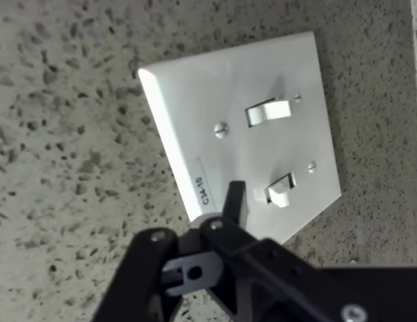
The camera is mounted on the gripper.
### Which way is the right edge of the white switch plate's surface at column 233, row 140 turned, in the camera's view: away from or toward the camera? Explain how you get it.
Normal (right, down, forward): x=0.57, y=0.08, z=-0.82
Result: Away from the camera.

